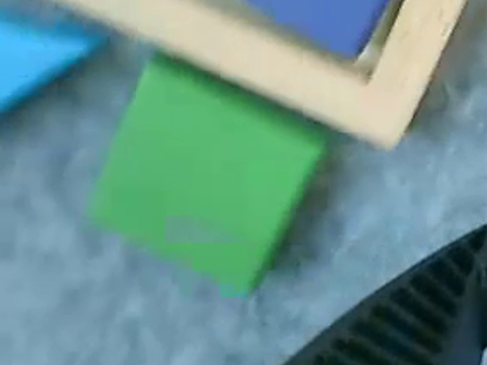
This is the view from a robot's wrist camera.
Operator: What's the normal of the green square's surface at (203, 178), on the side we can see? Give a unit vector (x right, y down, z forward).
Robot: [-0.36, 0.42, -0.83]
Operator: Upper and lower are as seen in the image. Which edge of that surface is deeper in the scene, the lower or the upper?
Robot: Lower.
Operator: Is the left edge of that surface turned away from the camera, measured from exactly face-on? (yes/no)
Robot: Yes.
